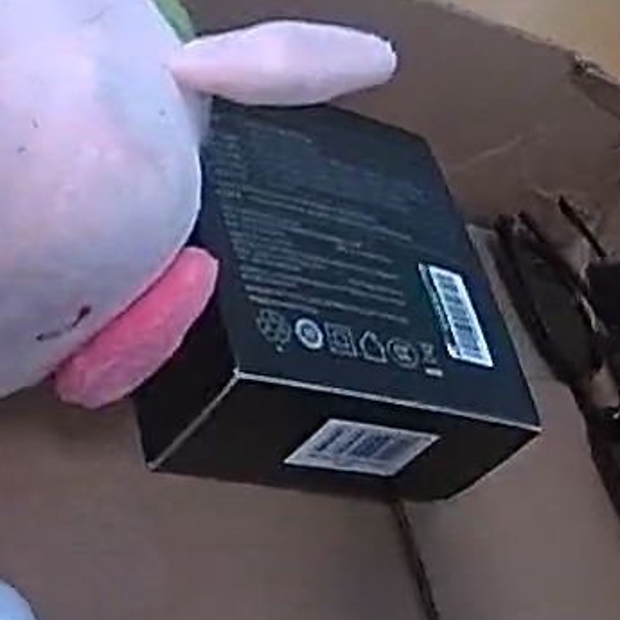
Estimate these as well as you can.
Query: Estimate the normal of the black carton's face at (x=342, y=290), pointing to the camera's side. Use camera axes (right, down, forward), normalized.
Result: x=0.57, y=-0.55, z=-0.62
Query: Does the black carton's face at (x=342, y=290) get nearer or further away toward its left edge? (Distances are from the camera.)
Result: nearer
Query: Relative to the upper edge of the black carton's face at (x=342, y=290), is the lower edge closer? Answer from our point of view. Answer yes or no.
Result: yes
